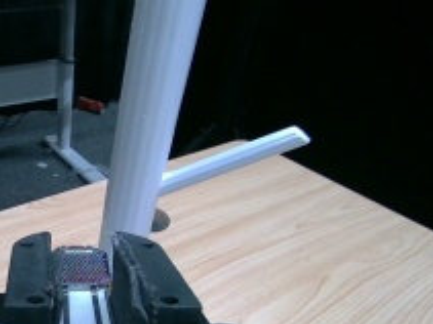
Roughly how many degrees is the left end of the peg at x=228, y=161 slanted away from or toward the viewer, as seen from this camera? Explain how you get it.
Ends: left x=158, y=187; right x=307, y=131
Axis, right to left (right, down, forward): x=-0.93, y=0.35, z=0.11
Result: away by 5 degrees
